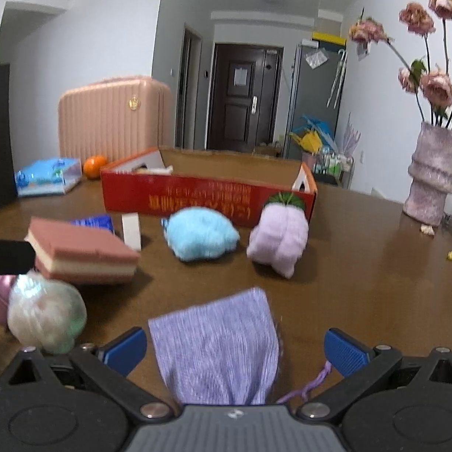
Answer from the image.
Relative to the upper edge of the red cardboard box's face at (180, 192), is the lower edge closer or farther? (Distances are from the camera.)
Farther

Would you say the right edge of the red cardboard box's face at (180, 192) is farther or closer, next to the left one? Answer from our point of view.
Closer

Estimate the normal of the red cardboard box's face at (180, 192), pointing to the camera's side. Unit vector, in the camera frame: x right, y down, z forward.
(-0.19, 0.45, -0.87)

